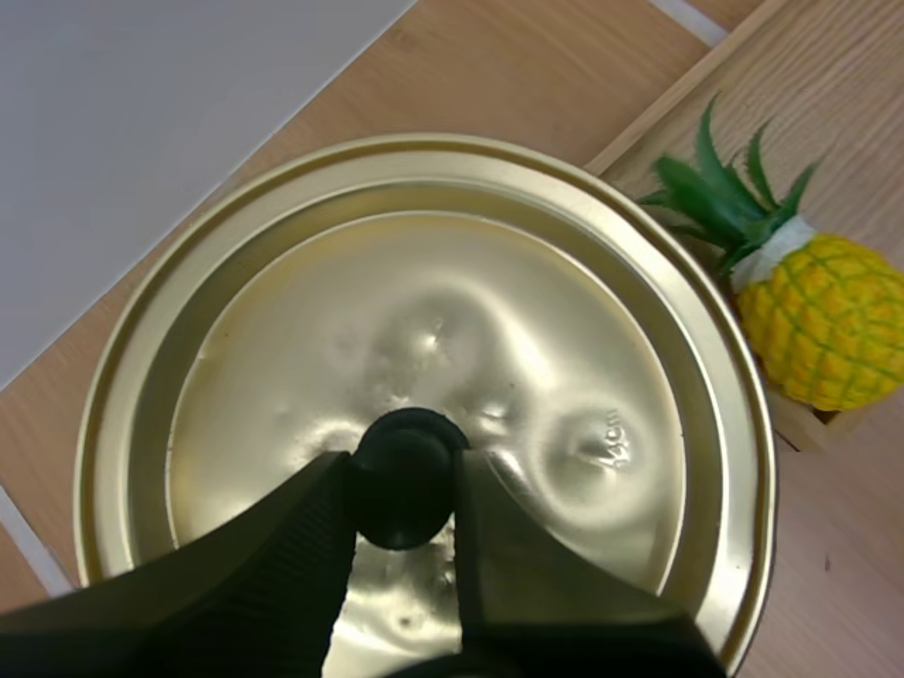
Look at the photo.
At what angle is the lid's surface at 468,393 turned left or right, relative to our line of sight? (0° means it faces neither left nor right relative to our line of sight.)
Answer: left by 3°
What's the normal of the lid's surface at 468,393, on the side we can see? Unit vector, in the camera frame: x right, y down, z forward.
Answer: (-0.08, -0.02, -1.00)
